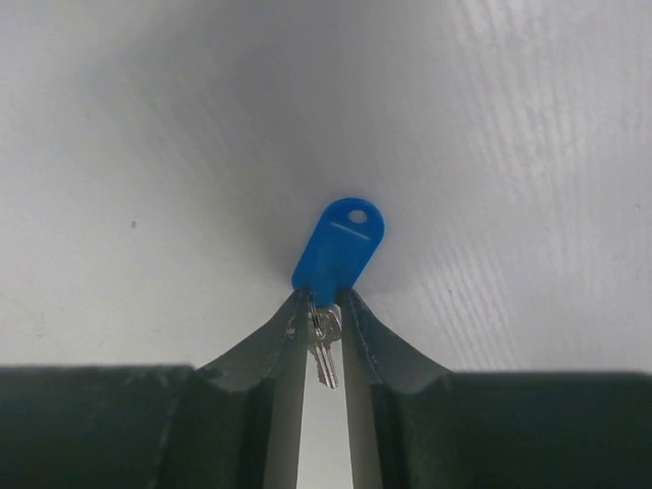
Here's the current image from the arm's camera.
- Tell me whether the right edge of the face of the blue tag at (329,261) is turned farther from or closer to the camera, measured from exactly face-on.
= closer
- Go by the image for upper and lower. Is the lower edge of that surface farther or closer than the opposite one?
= farther
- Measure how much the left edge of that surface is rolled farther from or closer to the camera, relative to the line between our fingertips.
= 10 degrees farther
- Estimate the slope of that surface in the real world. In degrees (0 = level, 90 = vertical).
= 2 degrees
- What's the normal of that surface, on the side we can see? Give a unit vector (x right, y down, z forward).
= (-0.17, 0.54, -0.82)
